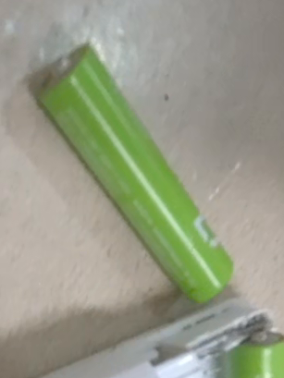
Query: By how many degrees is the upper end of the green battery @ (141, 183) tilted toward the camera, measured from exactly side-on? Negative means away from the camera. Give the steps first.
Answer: Ends: upper (58, 61); lower (217, 294)
Axis, lower to upper (right, down, forward): x=-0.58, y=-0.74, z=-0.35
Result: 21
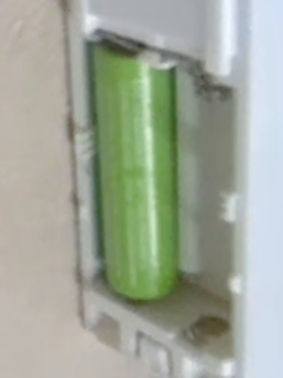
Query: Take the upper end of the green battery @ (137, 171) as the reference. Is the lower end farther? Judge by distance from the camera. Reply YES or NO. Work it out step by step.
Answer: Ends: lower (142, 302); upper (132, 42)
Axis, upper to lower (right, down, forward): x=0.01, y=0.84, z=0.54
Result: YES
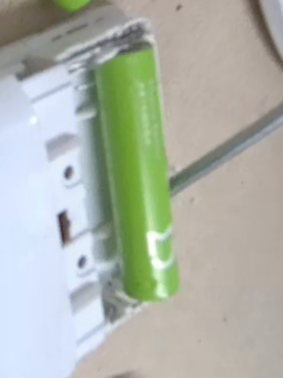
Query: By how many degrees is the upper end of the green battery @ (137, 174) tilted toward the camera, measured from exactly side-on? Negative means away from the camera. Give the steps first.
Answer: Ends: upper (121, 47); lower (153, 302)
Axis, lower to upper (right, down, forward): x=-0.12, y=-0.93, z=-0.34
Result: 19
